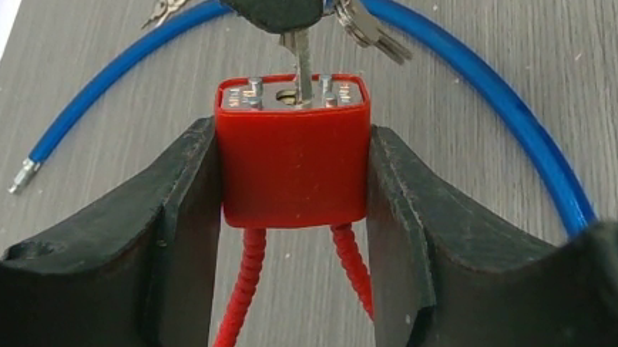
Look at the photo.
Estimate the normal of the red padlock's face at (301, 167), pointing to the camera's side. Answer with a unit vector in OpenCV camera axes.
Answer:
[0.06, 0.49, -0.87]
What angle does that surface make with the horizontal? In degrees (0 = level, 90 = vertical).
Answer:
59°
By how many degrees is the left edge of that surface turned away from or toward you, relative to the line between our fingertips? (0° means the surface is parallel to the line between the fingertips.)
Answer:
toward by 3°
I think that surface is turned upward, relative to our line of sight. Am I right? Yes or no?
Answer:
no
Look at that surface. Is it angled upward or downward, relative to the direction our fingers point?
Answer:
up
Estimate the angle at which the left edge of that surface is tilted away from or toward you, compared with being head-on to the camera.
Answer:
toward by 3°
